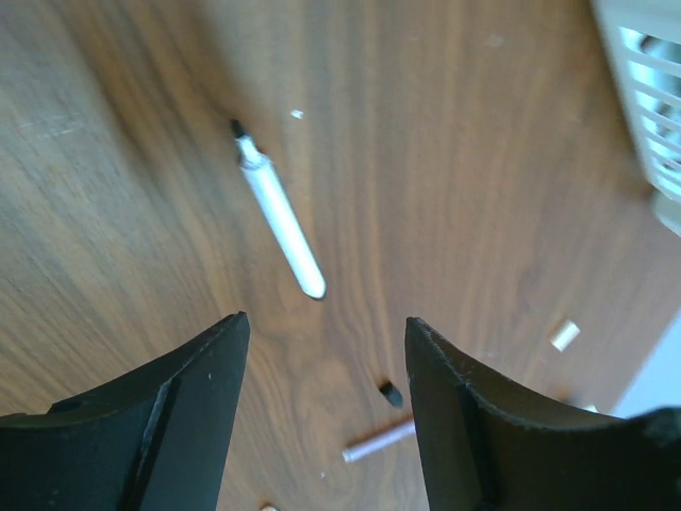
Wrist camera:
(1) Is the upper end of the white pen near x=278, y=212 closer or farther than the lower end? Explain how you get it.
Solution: Ends: upper x=233, y=119; lower x=320, y=299
Axis, lower to upper (right, down, forward): [-0.28, -0.70, -0.65]
Result: Closer
